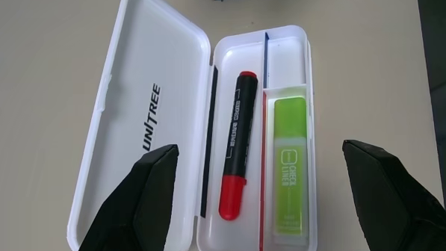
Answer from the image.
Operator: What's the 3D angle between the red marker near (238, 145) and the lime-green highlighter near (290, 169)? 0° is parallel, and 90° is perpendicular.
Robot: 11 degrees
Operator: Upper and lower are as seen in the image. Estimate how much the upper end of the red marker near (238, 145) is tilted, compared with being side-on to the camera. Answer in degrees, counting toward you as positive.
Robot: -9
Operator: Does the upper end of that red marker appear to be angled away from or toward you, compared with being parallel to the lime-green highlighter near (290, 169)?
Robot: toward
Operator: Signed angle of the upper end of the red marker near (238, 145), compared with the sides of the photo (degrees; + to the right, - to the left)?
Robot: 9
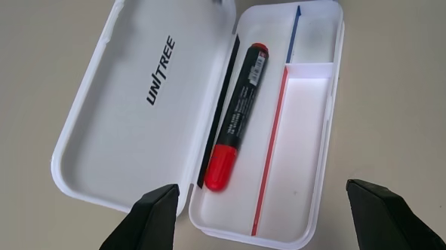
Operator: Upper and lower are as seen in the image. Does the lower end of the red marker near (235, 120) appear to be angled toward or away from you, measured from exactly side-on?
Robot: toward
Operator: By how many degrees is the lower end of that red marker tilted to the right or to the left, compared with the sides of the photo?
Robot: 19 degrees left
